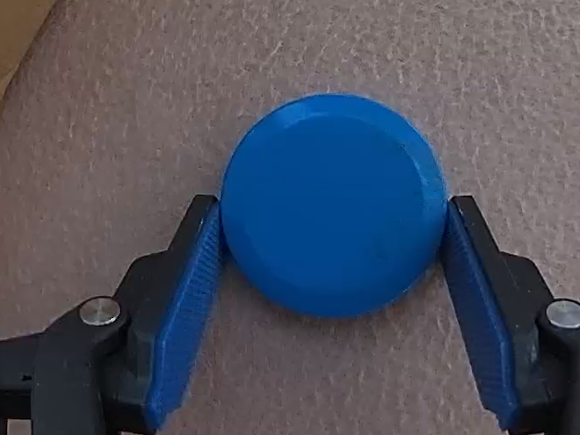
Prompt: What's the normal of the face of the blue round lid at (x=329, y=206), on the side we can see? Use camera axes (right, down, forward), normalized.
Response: x=-0.09, y=0.00, z=-1.00

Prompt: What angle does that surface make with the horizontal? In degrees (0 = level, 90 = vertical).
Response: 2 degrees

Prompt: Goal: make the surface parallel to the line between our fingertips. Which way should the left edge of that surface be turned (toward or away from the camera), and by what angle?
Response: Turn it 1 degree toward the camera

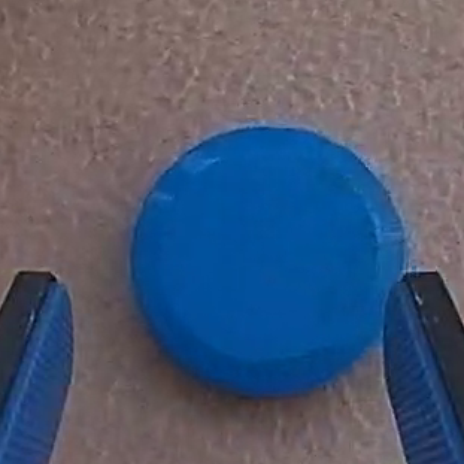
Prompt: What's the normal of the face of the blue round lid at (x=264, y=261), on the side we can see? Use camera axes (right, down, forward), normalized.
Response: x=-0.06, y=-0.22, z=-0.97

